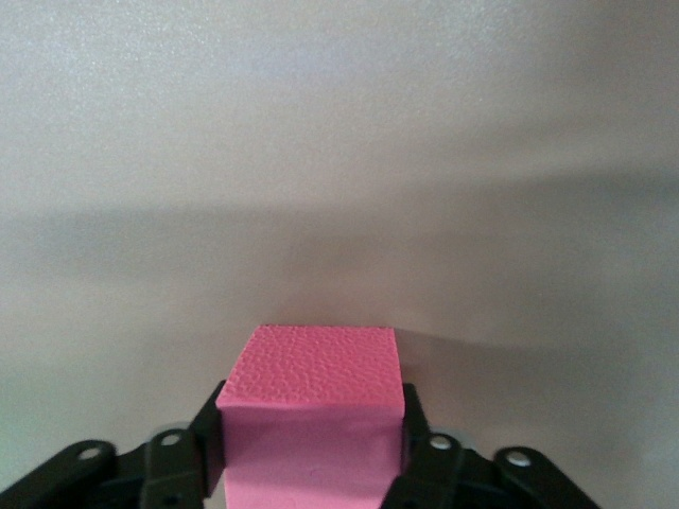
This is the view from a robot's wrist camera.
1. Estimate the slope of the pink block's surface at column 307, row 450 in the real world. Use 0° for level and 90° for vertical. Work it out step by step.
Normal (right, down, forward): x=-0.03, y=0.23, z=-0.97
Up: x=-0.07, y=0.31, z=-0.95
Result: 5°
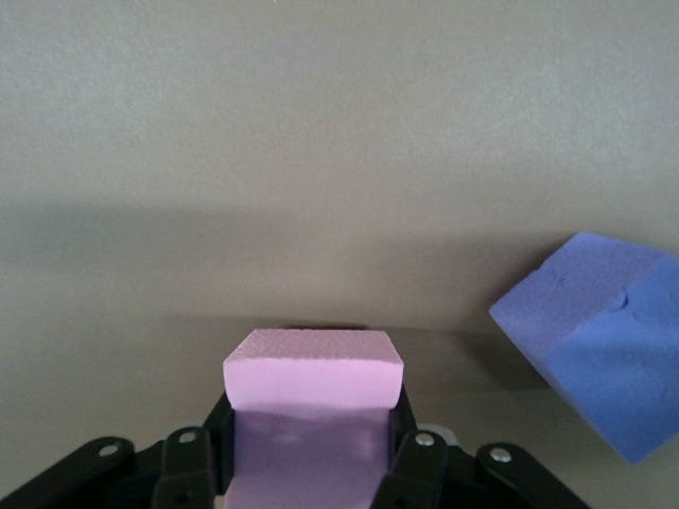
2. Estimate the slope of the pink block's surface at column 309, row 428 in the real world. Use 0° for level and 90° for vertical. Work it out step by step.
Normal (right, down, forward): x=0.04, y=0.05, z=-1.00
Up: x=0.00, y=0.20, z=-0.98
Result: 9°
